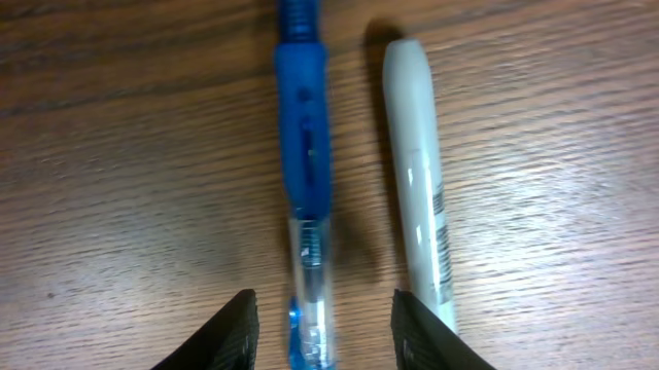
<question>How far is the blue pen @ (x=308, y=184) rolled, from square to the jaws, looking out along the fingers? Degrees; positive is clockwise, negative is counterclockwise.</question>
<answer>-2</answer>
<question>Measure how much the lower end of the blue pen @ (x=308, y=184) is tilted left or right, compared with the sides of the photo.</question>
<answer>3° right</answer>
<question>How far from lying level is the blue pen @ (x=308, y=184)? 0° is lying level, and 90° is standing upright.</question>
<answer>2°</answer>
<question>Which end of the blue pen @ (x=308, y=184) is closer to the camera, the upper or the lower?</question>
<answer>the upper end</answer>
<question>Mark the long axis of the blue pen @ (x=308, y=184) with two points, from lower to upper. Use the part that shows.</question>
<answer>(x=317, y=369) and (x=298, y=0)</answer>
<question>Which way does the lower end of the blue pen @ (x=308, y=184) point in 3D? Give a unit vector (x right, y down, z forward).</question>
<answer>x=0.02, y=0.91, z=0.42</answer>
